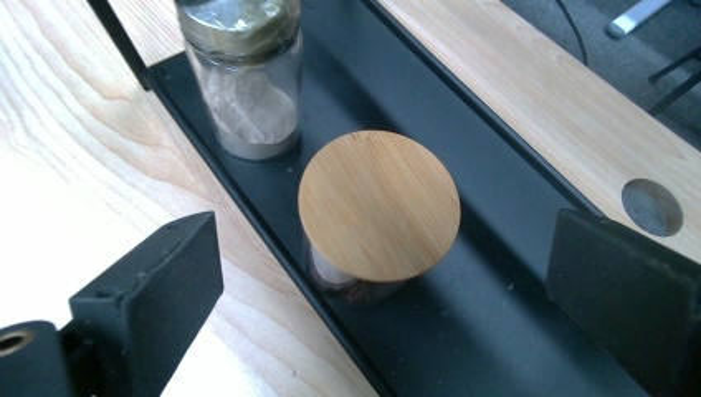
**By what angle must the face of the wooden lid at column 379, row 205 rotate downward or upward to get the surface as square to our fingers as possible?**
Turn it 42 degrees down.

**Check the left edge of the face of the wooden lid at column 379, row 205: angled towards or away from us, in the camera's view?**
Towards.

